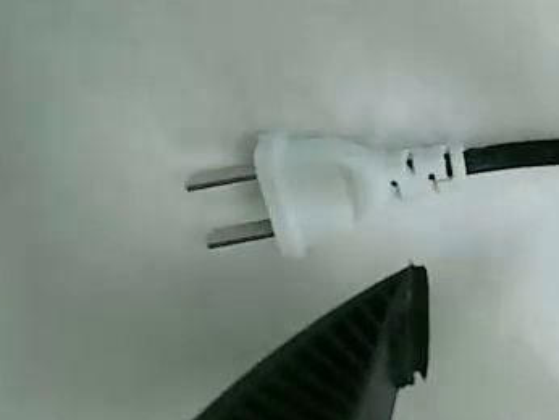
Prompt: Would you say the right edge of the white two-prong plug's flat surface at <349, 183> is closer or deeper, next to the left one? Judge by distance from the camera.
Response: closer

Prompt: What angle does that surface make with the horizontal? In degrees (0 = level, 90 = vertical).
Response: 0°

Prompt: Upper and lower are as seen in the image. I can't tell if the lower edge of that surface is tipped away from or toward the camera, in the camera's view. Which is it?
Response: away

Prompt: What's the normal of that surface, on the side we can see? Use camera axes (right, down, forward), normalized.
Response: x=-0.23, y=0.47, z=-0.85

